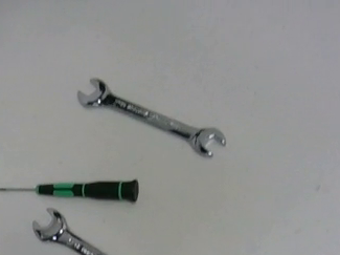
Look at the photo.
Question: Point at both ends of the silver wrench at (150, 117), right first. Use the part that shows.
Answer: (222, 149) and (80, 86)

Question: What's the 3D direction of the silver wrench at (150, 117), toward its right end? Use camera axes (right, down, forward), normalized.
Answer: [0.86, 0.40, -0.32]

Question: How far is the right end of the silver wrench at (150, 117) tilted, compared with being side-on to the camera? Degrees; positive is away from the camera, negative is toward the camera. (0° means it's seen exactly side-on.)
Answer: -22

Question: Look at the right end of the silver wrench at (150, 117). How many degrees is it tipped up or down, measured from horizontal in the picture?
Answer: 24° down

